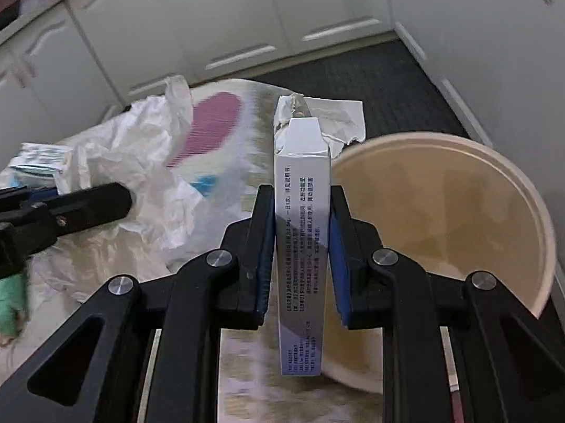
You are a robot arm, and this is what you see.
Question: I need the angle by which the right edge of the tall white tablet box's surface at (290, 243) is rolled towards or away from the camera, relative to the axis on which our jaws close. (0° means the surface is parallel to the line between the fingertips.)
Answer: 0 degrees

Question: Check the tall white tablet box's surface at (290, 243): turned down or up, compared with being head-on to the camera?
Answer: down

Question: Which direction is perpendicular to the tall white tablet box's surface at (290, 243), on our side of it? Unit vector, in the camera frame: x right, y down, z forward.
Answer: (-0.04, 0.36, -0.93)

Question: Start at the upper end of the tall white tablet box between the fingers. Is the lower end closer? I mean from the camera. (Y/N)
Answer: N

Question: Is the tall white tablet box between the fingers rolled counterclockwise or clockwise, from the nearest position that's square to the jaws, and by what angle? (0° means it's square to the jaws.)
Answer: 1 degree clockwise

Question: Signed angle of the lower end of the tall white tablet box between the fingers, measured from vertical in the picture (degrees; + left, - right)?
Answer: 2

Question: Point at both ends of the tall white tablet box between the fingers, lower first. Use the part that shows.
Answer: (298, 376) and (305, 115)

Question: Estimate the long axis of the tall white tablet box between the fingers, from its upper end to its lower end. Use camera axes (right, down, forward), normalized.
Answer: (-0.01, 0.93, 0.36)

